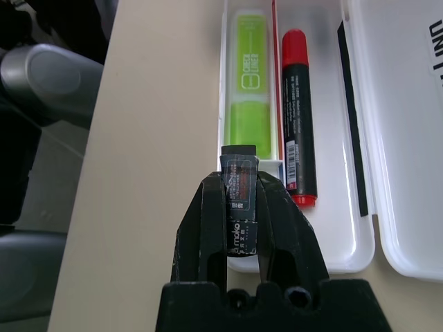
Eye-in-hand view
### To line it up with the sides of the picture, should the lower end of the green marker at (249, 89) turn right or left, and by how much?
0 degrees

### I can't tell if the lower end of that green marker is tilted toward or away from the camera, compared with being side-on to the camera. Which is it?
toward the camera

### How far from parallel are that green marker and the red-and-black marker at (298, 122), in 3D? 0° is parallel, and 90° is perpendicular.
0 degrees

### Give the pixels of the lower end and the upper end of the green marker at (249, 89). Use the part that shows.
(249, 159) and (250, 10)

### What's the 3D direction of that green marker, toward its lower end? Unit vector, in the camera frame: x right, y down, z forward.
[-0.04, 0.96, -0.28]

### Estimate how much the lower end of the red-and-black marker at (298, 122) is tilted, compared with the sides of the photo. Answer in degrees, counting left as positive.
-3

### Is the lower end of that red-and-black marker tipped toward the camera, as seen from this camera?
yes

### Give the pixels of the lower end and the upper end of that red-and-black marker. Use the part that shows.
(301, 207) and (293, 29)

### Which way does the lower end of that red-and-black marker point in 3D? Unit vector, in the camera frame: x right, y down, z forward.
[-0.04, 0.96, -0.28]

